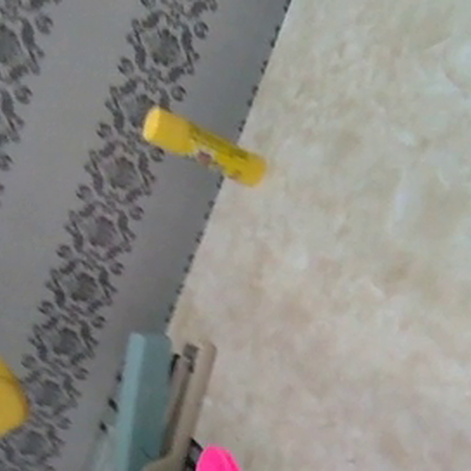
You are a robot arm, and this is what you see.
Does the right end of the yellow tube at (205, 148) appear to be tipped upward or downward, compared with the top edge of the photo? downward
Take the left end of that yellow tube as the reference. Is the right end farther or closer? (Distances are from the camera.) farther
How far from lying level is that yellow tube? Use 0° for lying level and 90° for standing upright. 89 degrees
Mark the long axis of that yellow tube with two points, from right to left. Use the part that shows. (263, 177) and (145, 118)
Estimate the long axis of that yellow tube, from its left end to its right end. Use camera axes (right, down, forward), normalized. [0.80, 0.33, 0.49]
